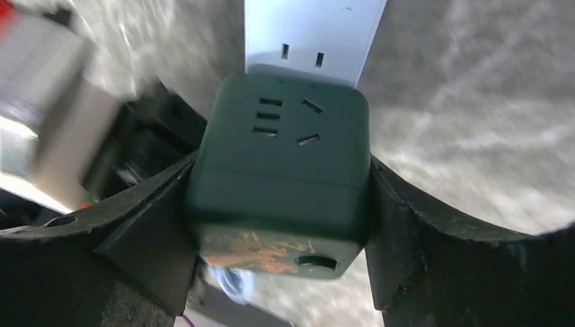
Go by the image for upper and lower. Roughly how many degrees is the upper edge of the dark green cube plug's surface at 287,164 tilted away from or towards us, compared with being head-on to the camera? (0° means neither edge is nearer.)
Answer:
away by 16 deg
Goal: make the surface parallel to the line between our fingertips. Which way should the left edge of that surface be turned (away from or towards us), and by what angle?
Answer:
turn it away from us by 3 deg
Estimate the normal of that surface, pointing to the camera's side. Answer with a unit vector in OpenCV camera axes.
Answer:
x=0.02, y=-0.27, z=-0.96
